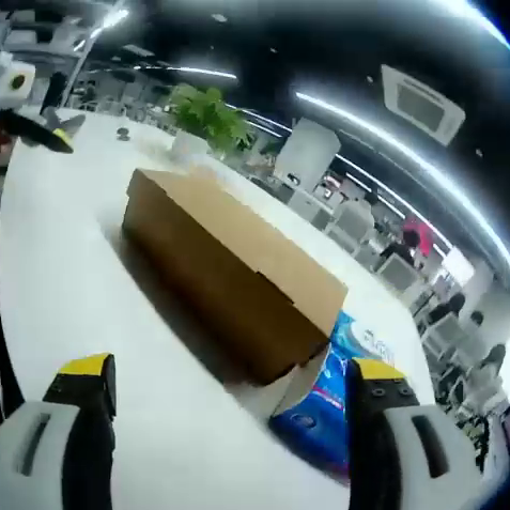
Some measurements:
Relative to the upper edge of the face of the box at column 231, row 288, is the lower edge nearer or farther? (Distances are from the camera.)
Farther

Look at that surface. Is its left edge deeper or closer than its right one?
Deeper

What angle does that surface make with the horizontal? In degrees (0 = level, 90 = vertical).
89°

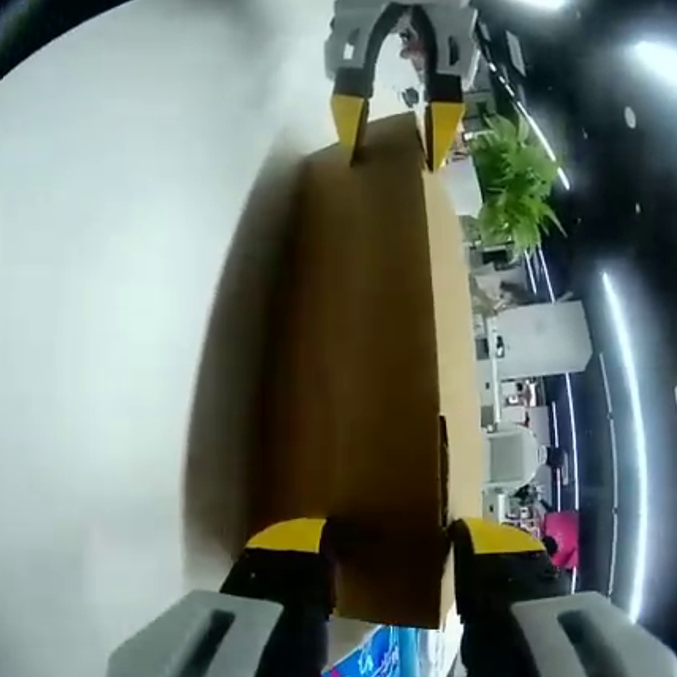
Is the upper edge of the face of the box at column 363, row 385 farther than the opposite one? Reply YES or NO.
YES

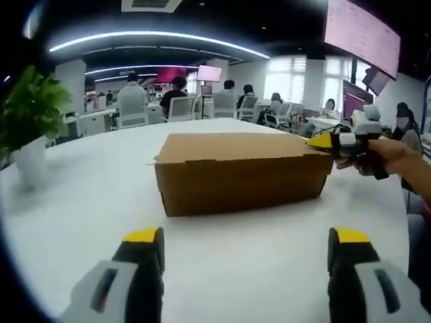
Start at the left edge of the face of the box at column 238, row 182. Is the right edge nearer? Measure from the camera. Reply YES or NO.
NO

